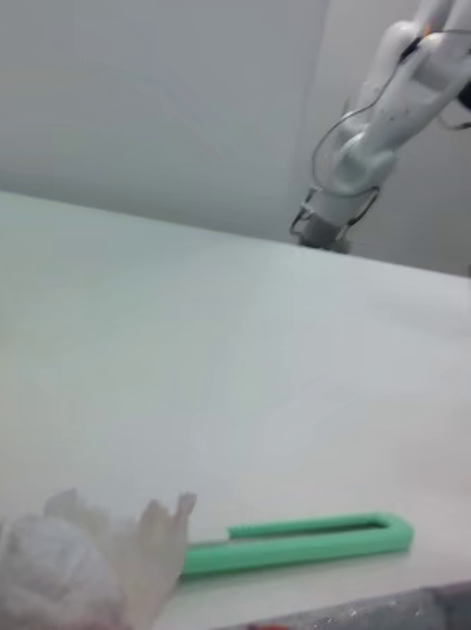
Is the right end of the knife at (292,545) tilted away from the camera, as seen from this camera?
Yes.
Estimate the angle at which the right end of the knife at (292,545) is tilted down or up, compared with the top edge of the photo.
Up by 8 degrees.
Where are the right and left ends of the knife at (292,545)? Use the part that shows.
(412,528) and (178,560)
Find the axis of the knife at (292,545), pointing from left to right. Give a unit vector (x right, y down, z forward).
[0.77, -0.03, 0.64]
